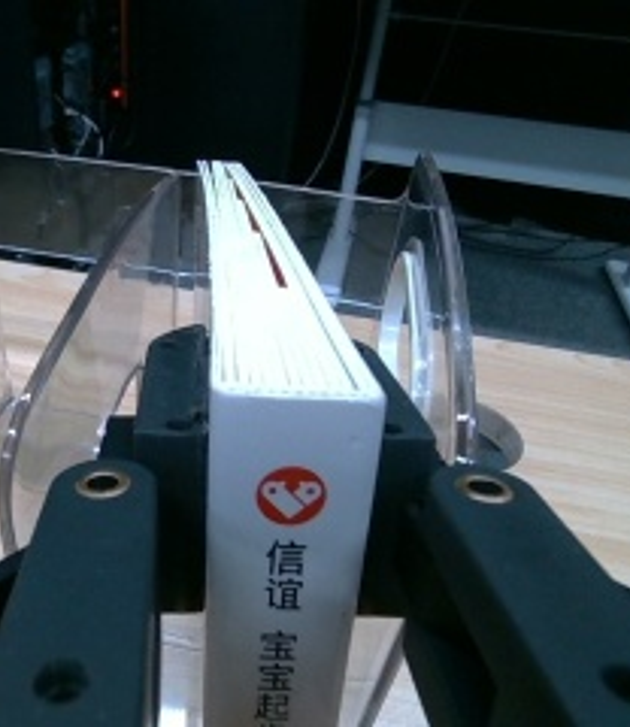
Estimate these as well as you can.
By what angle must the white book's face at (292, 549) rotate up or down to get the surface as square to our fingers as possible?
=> Turn it up by 3 deg
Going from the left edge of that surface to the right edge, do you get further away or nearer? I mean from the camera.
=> Further away
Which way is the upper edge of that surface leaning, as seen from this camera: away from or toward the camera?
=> Toward
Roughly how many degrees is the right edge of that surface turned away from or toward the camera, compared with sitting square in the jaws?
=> 0 deg
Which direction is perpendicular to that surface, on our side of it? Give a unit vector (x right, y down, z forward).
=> [0.16, 0.35, -0.92]
